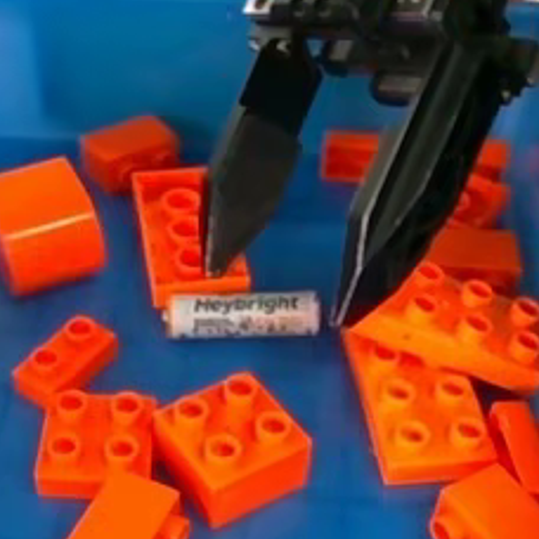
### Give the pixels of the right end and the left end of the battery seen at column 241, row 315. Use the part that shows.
column 320, row 311 and column 164, row 318

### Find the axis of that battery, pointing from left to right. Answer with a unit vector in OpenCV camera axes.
(0.99, -0.04, 0.10)

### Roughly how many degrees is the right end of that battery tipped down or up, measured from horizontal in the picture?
3 degrees up

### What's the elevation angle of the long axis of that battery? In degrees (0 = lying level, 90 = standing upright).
1 degree

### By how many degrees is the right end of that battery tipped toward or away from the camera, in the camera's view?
4 degrees away

